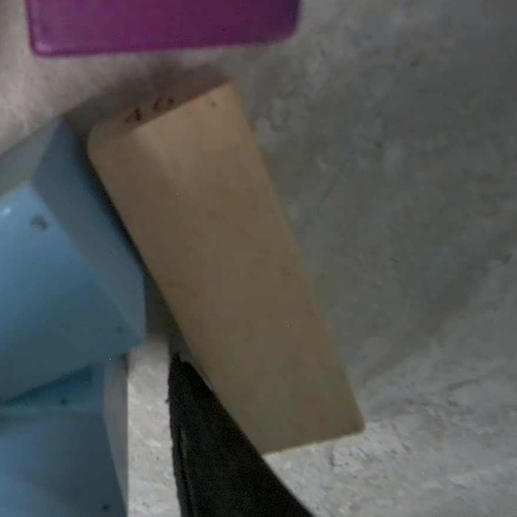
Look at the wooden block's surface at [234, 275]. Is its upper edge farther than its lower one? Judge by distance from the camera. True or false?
false
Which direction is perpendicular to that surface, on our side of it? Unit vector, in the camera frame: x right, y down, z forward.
[0.24, 0.58, -0.78]
